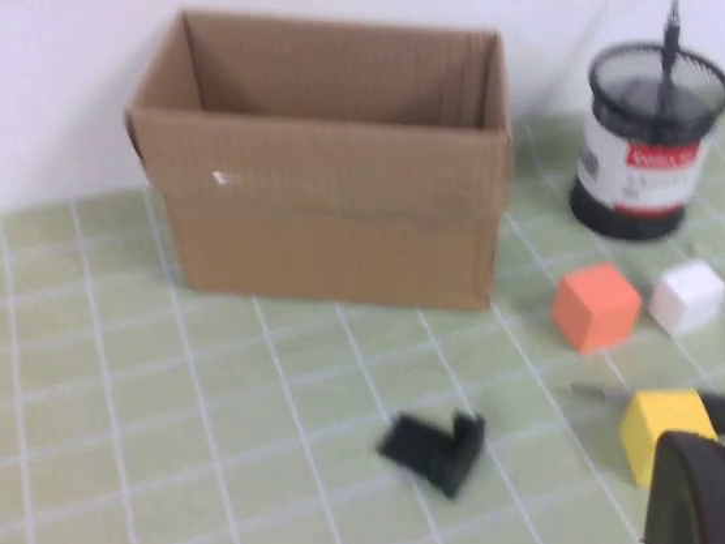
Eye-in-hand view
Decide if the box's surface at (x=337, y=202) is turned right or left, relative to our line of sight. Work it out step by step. Normal (right, down, forward): [-0.12, 0.73, -0.67]
Result: left
